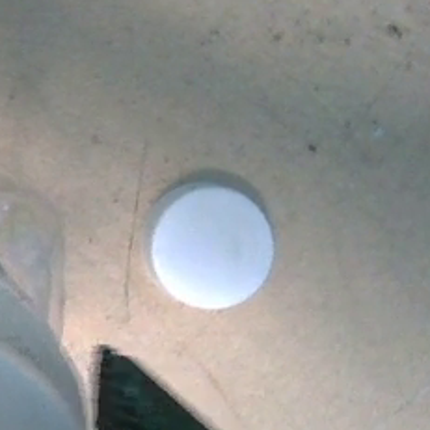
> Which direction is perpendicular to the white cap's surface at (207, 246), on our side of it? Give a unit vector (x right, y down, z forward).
x=0.34, y=0.06, z=-0.94
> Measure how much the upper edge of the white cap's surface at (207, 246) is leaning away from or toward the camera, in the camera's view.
6° toward
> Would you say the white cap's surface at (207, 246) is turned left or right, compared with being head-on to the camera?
right
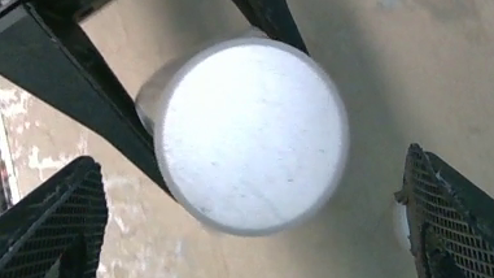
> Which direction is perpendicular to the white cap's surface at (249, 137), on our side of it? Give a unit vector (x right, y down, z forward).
x=0.02, y=0.02, z=-1.00
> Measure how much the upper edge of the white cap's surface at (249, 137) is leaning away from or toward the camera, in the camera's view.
1° toward
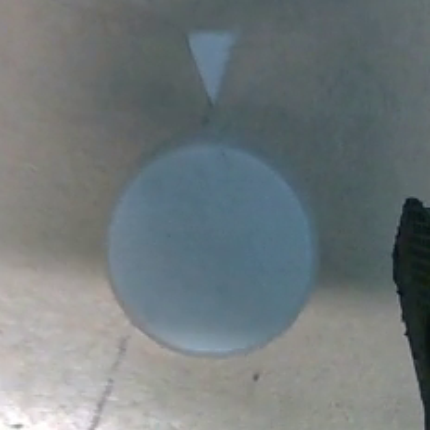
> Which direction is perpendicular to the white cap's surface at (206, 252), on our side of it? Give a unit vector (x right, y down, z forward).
x=-0.01, y=0.14, z=-0.99
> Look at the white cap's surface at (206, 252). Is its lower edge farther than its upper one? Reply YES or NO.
YES
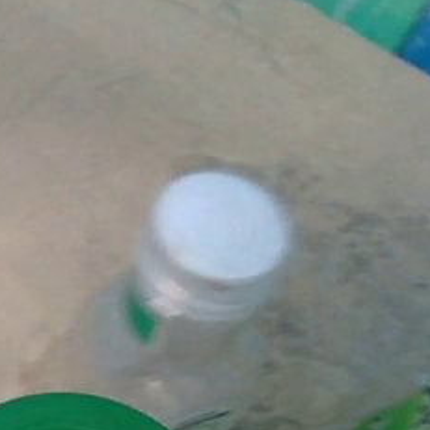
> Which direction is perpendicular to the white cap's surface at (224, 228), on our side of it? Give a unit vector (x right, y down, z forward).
x=0.25, y=-0.58, z=-0.78
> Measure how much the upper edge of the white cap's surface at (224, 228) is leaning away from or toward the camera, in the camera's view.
36° away
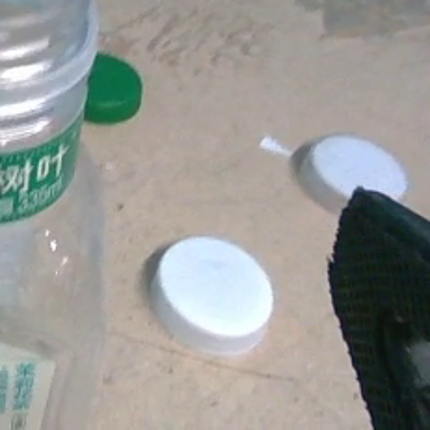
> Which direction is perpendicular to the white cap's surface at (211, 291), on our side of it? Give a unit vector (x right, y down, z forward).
x=0.20, y=-0.63, z=-0.75
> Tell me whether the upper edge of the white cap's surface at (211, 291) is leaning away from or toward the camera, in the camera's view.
away
